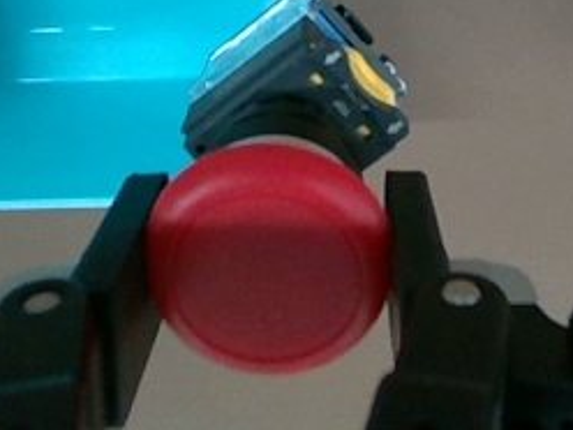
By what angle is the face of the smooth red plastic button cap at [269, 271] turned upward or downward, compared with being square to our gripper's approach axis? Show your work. Normal (right, down, forward): x=-0.07, y=0.49, z=-0.87
Fingers: x=0.05, y=-0.43, z=0.90
Result: Downward by 4 deg
